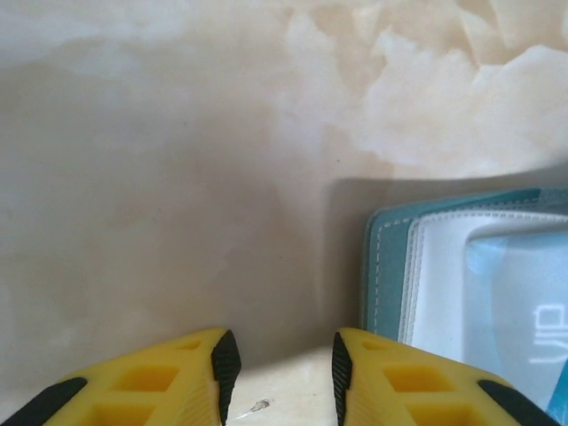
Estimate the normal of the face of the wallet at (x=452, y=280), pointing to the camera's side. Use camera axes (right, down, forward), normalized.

(0.24, 0.27, -0.93)

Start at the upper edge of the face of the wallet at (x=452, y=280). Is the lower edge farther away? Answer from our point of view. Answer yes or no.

Yes.

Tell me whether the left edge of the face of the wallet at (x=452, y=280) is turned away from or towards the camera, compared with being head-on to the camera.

Towards the camera.

